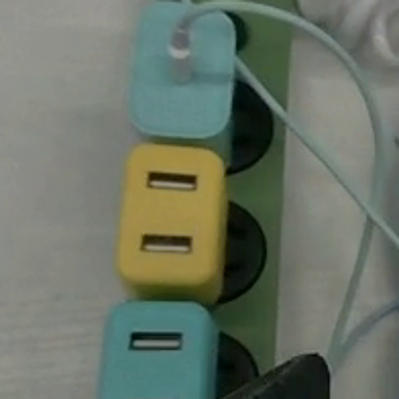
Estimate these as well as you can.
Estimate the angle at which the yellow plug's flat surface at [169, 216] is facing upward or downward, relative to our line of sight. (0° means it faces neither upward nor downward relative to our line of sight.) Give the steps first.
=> Normal (right, down, forward): [-0.02, -0.27, -0.96]
Result: 15 degrees up.
